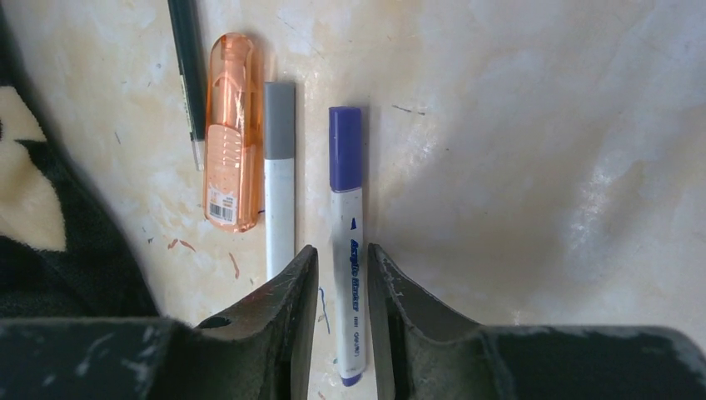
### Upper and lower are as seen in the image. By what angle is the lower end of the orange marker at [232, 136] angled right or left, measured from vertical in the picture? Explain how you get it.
Ends: lower [229, 231]; upper [236, 33]
Result: left by 2 degrees

